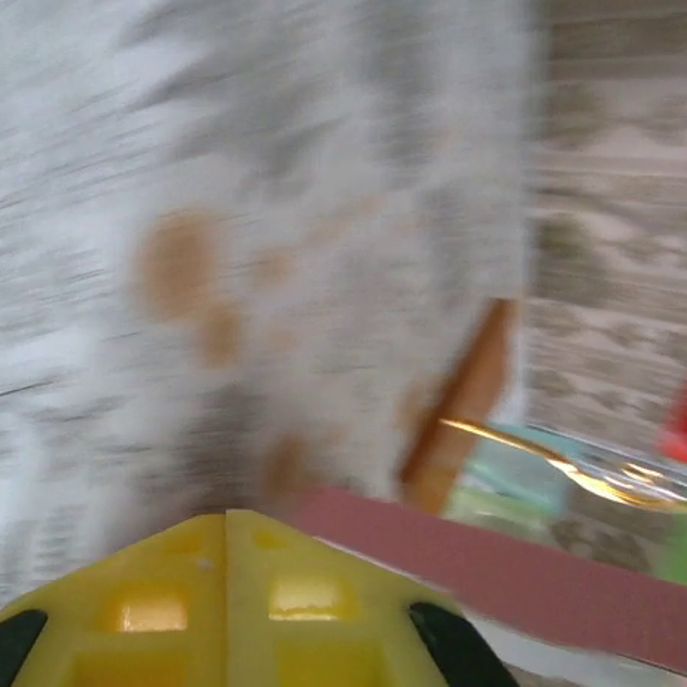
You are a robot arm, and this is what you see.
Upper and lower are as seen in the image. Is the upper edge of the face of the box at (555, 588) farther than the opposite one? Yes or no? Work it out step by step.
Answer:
Normal (right, down, forward): [-0.11, -0.84, -0.53]
Result: yes
